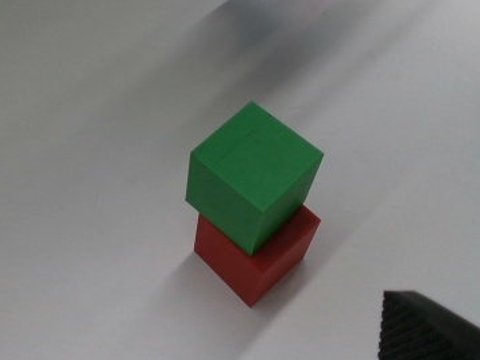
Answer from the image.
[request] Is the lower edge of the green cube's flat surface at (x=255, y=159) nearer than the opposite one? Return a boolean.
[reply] true
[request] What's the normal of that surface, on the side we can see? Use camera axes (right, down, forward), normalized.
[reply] [0.05, -0.42, -0.91]
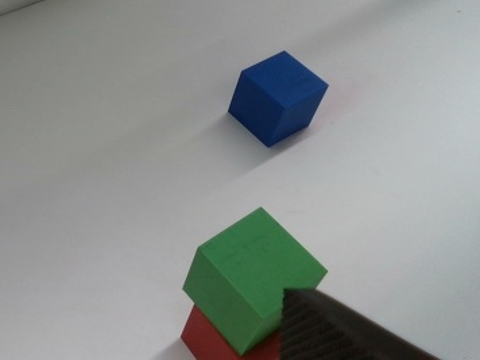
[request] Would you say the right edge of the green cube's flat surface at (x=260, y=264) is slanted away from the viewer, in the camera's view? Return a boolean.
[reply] true
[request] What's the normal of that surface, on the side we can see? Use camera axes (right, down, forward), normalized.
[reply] [0.21, -0.54, -0.81]
